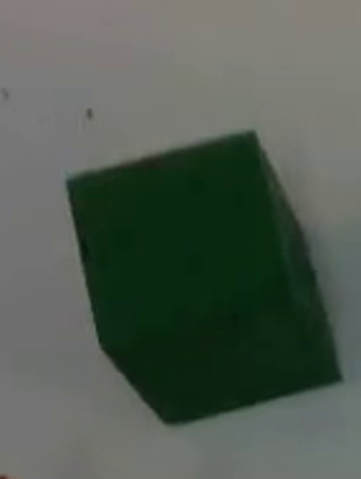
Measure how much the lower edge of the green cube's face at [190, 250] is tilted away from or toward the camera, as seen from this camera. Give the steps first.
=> Normal (right, down, forward): x=-0.31, y=-0.48, z=-0.82
Result: toward by 30 deg
